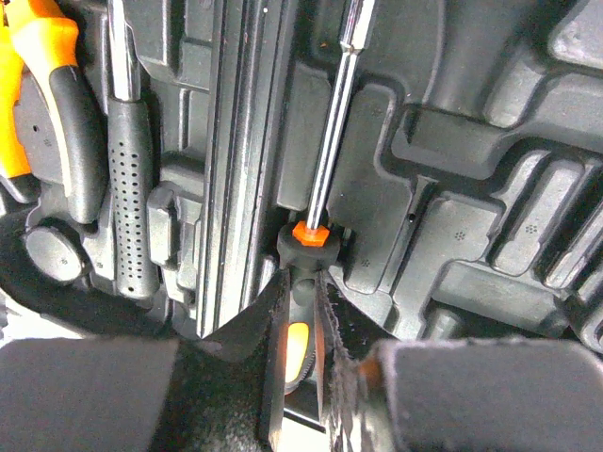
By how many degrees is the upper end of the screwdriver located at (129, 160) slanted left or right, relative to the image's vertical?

3° left

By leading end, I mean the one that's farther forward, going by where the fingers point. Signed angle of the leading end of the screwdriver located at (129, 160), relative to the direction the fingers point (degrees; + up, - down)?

72

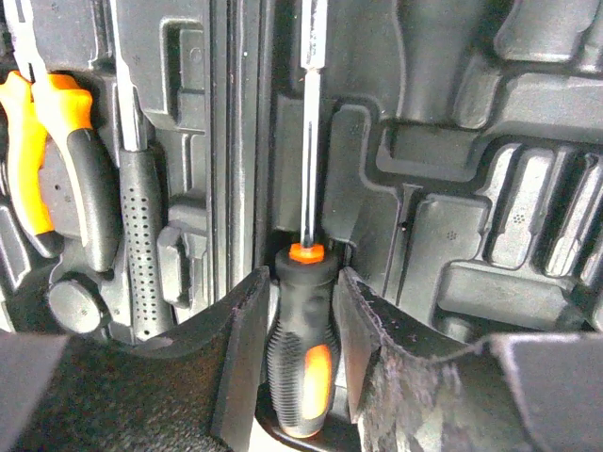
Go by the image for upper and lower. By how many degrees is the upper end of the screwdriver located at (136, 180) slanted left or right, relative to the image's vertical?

6° left

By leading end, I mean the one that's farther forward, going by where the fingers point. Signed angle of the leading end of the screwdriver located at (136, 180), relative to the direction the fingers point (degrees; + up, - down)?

62

